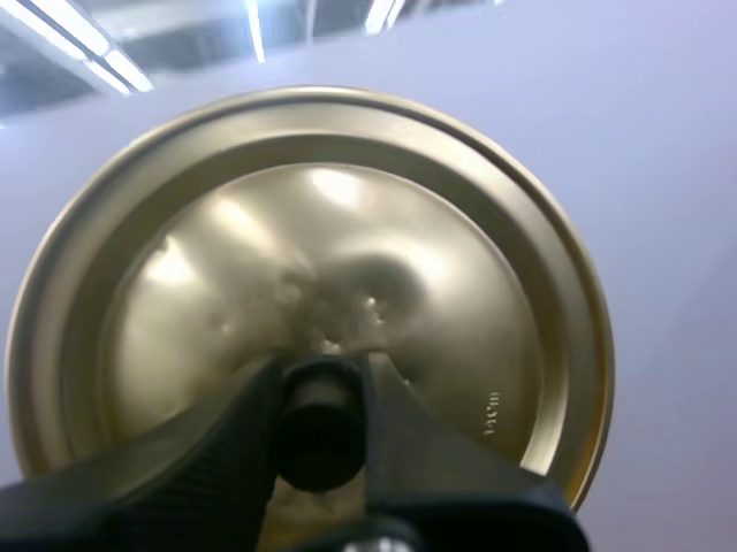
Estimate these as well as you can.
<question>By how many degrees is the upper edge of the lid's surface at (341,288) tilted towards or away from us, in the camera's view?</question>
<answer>Towards us by 3 deg.</answer>
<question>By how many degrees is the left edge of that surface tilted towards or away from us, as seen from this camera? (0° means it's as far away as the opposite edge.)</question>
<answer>Away from us by 3 deg.</answer>
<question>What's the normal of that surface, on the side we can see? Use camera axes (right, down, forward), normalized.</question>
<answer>[0.01, 0.02, -1.00]</answer>
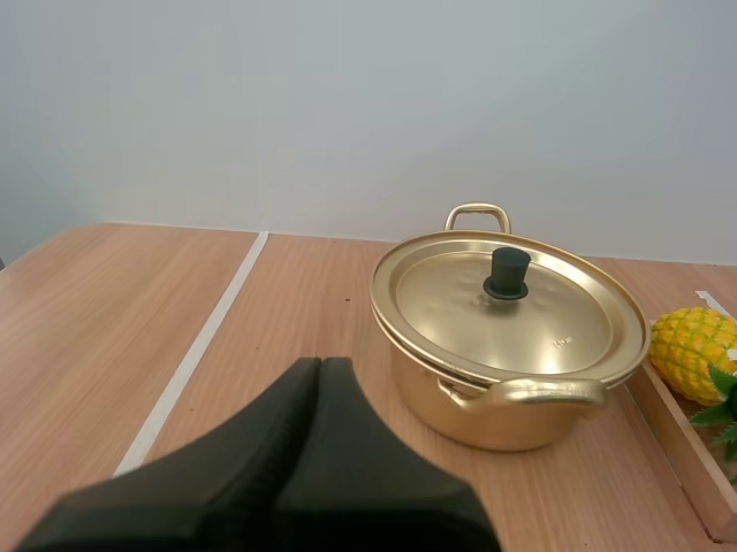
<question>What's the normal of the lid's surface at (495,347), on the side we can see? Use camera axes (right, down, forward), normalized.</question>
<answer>[0.05, -0.86, -0.50]</answer>
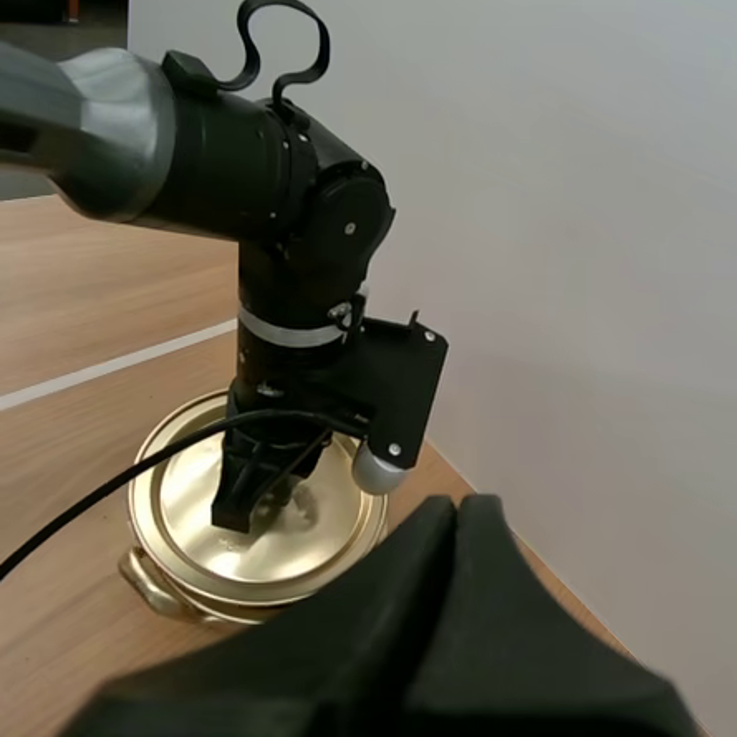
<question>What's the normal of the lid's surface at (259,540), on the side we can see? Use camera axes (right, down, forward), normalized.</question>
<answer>[0.35, -0.63, -0.69]</answer>
